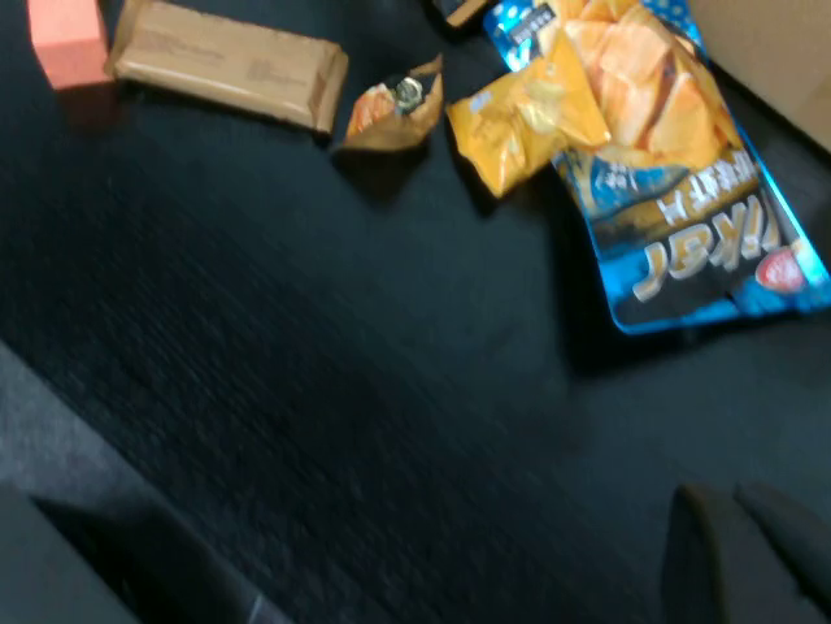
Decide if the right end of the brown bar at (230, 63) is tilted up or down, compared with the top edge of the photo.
down
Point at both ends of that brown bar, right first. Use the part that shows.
(343, 89) and (108, 34)
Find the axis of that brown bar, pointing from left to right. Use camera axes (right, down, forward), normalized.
x=0.98, y=0.21, z=0.04
